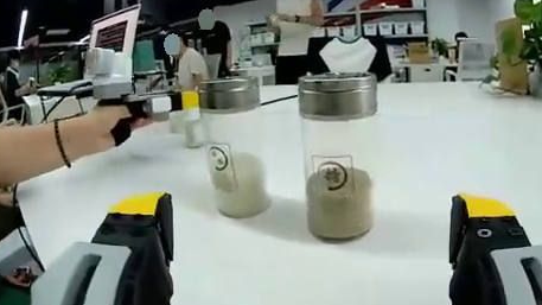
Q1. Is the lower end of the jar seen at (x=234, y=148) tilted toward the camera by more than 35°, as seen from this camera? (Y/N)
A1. N

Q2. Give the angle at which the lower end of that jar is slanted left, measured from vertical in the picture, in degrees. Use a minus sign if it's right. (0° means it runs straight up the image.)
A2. -8

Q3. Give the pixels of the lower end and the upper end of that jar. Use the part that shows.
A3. (x=246, y=217) and (x=227, y=78)

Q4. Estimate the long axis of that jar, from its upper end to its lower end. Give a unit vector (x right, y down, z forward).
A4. [0.09, 0.94, 0.33]

